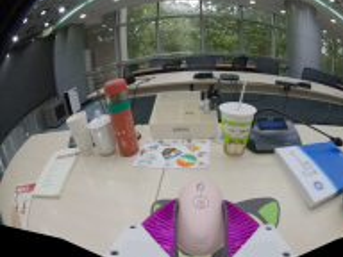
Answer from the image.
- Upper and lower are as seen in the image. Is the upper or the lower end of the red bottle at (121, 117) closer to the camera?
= upper
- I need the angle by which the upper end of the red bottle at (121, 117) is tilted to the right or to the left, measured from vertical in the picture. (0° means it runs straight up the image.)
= 13° left
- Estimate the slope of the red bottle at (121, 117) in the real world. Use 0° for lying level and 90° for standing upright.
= 87°
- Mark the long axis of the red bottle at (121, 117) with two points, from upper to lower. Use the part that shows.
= (114, 80) and (131, 155)
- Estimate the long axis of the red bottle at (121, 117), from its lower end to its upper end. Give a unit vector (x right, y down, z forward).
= (-0.12, -0.91, -0.39)
